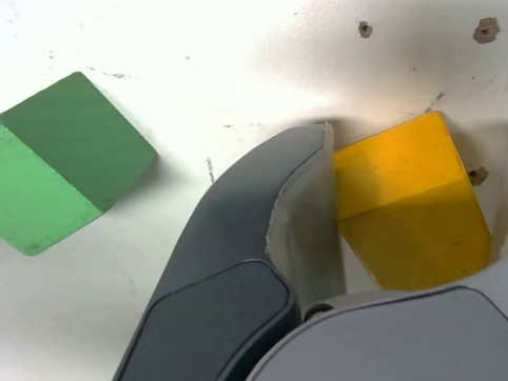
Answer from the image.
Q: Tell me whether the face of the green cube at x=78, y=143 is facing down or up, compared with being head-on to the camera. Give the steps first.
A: Normal (right, down, forward): x=0.75, y=-0.41, z=-0.51
Result: up
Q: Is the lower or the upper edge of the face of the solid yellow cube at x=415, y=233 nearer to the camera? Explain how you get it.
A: Normal (right, down, forward): x=-0.22, y=0.45, z=-0.87
Result: the upper edge
